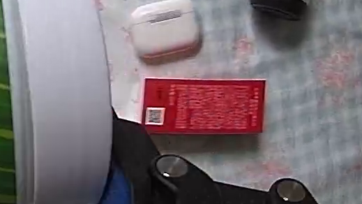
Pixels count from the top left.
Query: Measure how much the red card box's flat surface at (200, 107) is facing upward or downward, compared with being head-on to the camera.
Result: down by 2 deg
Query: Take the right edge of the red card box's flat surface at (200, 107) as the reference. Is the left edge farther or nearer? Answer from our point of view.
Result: nearer
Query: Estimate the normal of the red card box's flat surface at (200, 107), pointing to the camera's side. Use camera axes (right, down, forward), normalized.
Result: (0.19, 0.02, -0.98)
